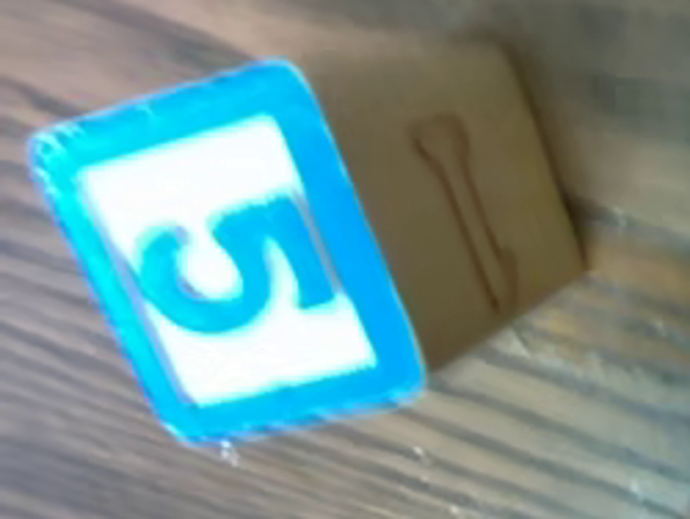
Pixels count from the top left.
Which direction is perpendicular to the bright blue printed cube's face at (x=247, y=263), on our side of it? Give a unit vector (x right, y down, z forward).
(-0.63, 0.27, -0.73)
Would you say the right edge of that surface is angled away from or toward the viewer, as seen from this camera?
Toward.
